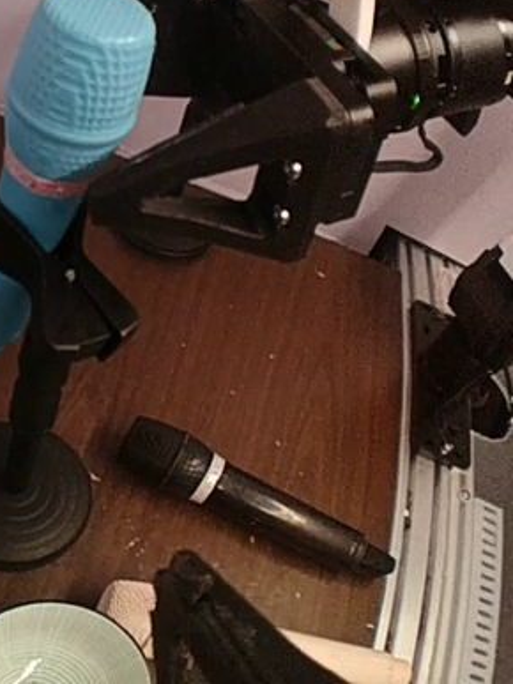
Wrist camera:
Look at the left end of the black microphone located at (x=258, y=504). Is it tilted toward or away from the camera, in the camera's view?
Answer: toward the camera
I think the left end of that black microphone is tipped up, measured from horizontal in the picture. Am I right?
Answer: yes
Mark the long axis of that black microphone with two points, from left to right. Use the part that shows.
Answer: (x=126, y=436) and (x=392, y=571)
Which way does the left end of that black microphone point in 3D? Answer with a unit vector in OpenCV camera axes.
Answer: (-0.87, -0.45, -0.20)
